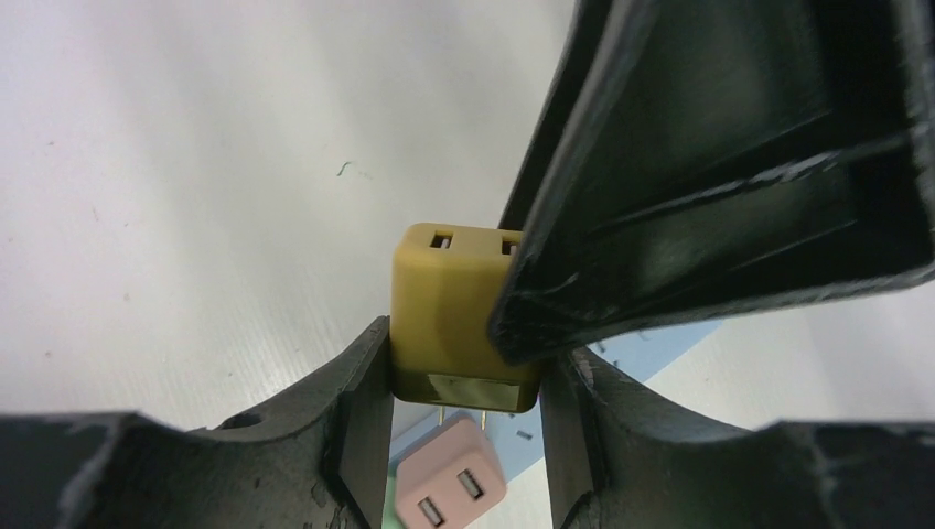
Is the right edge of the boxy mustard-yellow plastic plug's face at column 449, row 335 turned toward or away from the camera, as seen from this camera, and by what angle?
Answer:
7° toward the camera
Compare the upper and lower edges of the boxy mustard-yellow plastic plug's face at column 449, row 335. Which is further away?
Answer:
the lower edge
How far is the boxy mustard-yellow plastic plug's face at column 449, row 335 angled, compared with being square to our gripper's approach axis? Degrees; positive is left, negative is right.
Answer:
5
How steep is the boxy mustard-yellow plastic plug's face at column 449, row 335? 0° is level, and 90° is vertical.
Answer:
24°
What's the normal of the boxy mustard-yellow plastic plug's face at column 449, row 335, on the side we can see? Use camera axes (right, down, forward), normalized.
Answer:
[-0.08, 0.32, -0.94]
